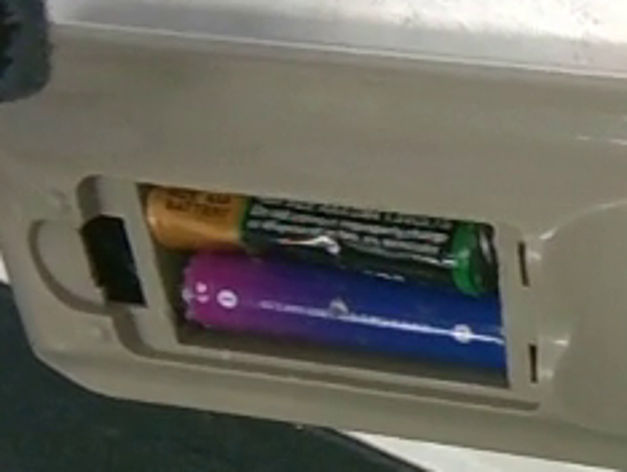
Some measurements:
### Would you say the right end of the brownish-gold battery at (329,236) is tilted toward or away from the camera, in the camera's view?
Toward.

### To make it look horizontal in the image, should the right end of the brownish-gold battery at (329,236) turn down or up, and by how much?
Turn it up by 8°.

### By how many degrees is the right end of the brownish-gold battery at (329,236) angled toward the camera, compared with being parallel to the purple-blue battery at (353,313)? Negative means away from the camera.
0

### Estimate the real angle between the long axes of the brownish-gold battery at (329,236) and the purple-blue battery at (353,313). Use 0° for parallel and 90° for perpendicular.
0°.

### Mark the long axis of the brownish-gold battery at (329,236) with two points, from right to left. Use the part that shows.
(497,260) and (142,209)

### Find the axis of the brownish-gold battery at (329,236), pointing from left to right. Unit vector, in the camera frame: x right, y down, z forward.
[0.83, 0.10, -0.54]

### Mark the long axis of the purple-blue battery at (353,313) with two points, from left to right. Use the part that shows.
(181,287) and (510,336)

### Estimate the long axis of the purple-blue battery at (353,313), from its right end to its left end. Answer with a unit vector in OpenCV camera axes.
[-0.84, -0.10, 0.54]

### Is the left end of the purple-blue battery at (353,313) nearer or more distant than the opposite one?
More distant.

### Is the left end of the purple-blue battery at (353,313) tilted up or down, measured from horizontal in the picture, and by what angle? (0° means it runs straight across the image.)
Up by 9°.

